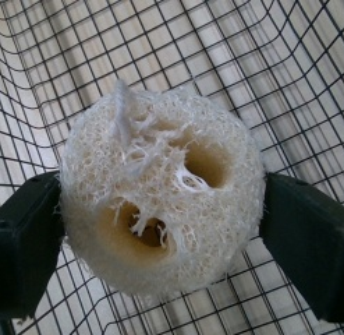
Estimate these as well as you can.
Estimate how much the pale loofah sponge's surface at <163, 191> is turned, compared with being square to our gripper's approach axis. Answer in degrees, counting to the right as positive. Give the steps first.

Normal (right, down, forward): (0.07, 0.06, -1.00)
Fingers: (-0.13, -0.31, 0.94)
Result: -4

